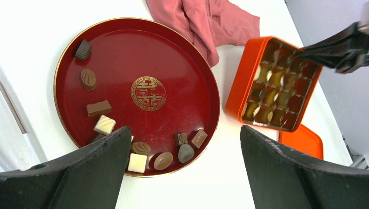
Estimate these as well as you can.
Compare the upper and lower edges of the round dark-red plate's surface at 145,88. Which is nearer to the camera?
lower
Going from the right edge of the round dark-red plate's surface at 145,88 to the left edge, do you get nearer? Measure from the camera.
yes
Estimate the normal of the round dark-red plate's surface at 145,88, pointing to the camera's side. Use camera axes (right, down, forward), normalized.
x=0.47, y=-0.27, z=-0.84
